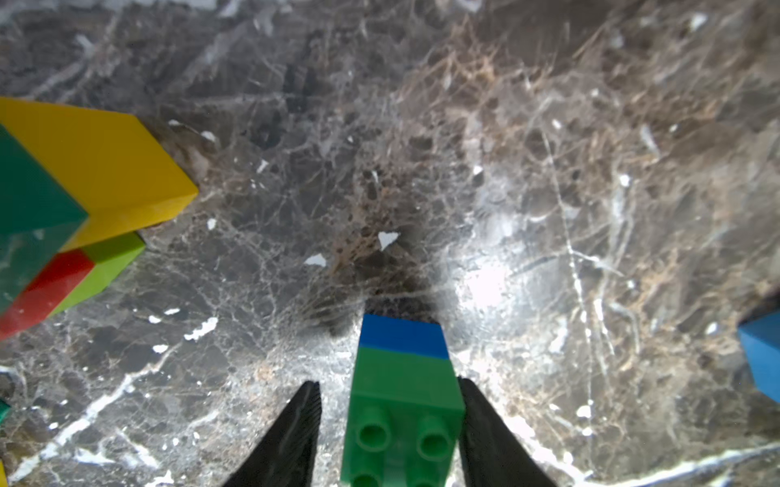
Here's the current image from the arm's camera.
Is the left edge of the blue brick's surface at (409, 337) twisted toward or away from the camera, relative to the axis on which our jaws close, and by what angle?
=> toward by 7°
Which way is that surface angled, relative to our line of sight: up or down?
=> up
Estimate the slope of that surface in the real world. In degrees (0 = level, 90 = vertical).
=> 89°
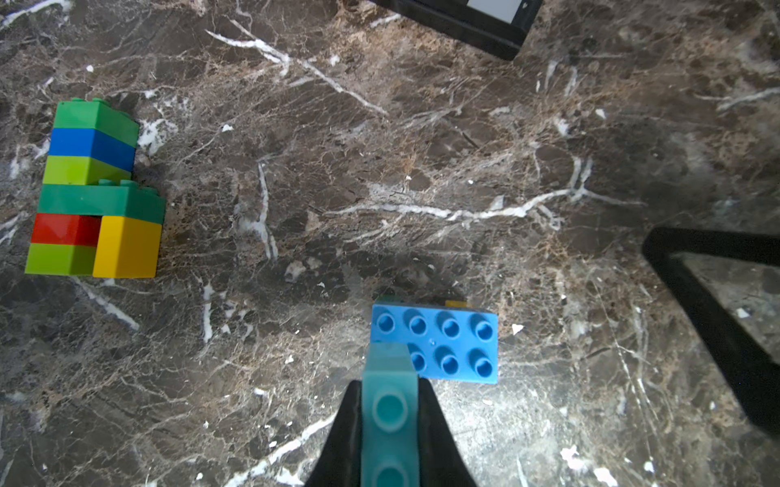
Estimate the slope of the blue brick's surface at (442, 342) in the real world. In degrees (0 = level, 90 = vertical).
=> 2°
